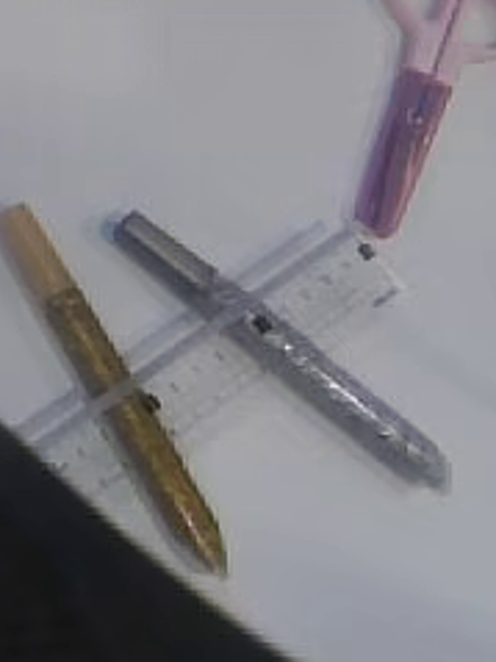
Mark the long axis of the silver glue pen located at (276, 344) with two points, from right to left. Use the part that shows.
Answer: (446, 486) and (122, 217)
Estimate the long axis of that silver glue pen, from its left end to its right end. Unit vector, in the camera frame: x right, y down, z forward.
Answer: (0.72, 0.65, 0.23)
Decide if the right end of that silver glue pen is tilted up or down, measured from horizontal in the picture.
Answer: down
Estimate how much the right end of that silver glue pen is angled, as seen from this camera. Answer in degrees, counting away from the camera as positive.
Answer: 15
